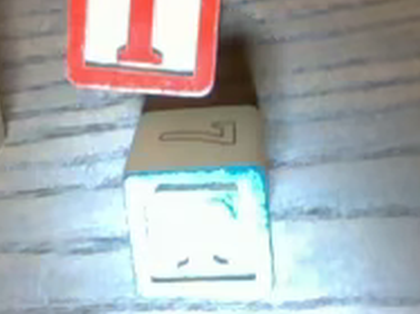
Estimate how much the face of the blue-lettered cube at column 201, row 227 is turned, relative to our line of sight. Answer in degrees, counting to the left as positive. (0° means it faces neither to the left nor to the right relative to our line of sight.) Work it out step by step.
Normal (right, down, forward): x=-0.04, y=0.47, z=-0.88
Result: 3
